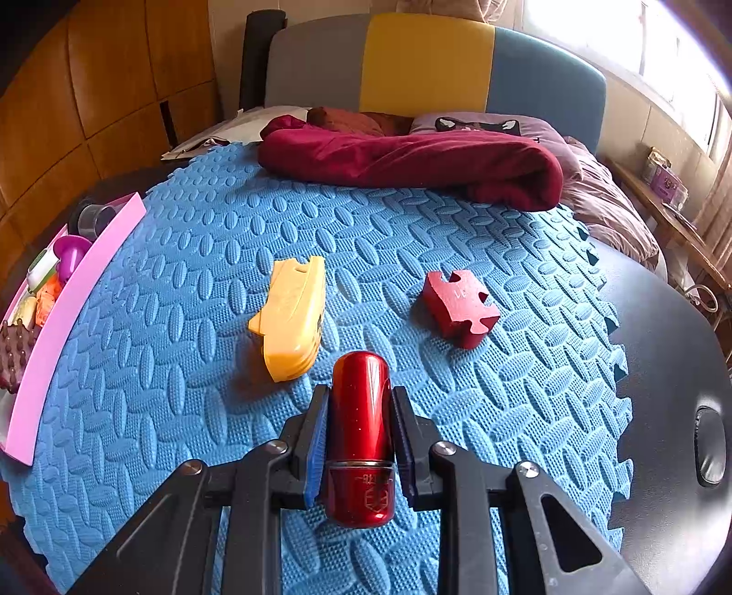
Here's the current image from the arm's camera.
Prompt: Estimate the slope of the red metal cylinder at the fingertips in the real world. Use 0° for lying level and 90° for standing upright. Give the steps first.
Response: Ends: upper [361, 351]; lower [358, 528]
Axis, lower to upper (right, down, forward): [0.00, -0.82, 0.58]
Up: [0.03, -0.65, -0.76]
Result: 5°

